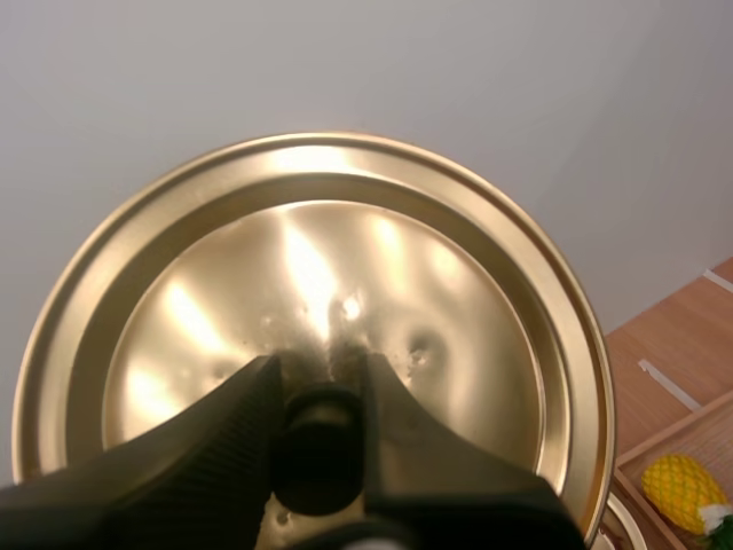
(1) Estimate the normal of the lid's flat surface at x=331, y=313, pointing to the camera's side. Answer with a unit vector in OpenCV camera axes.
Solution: x=0.00, y=-0.03, z=-1.00
